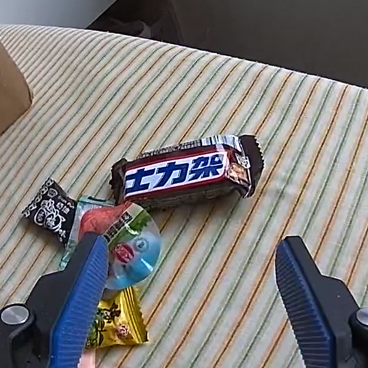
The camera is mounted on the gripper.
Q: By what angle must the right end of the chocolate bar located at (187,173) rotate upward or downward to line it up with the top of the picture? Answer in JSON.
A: {"turn": "down", "degrees": 11}
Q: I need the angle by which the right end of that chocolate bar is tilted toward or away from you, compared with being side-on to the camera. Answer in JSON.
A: {"direction": "toward", "degrees": 1}
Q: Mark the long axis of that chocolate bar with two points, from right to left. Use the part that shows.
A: (263,159) and (111,187)
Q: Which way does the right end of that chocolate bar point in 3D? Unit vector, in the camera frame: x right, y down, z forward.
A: x=0.98, y=-0.19, z=-0.03
